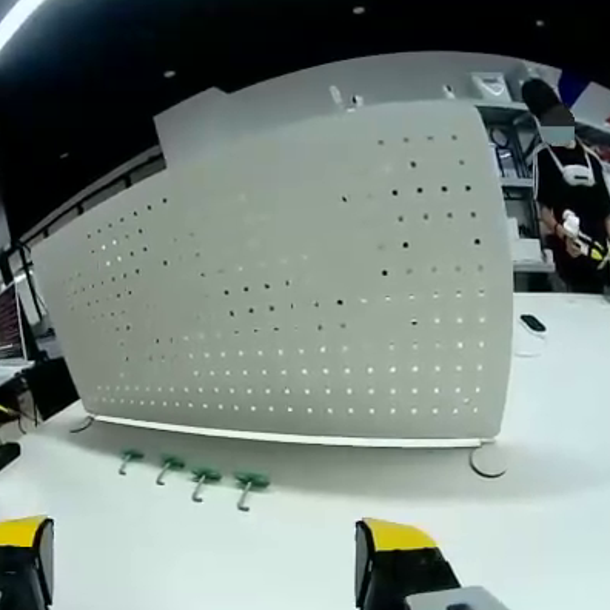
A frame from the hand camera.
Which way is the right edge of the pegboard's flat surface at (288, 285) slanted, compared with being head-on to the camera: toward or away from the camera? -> toward
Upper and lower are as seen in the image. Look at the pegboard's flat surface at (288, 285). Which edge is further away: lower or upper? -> lower
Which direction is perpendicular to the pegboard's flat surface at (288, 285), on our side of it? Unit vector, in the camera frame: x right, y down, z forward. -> x=-0.24, y=0.24, z=-0.94
